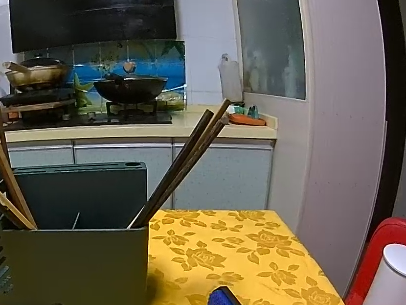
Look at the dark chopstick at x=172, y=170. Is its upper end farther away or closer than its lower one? closer
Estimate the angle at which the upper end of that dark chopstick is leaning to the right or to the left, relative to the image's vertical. 33 deg to the right
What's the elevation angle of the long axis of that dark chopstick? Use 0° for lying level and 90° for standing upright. 58 deg
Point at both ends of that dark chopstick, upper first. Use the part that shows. x=211, y=111 and x=132, y=230
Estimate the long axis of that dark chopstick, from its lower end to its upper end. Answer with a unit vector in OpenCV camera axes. [0.56, -0.82, -0.11]
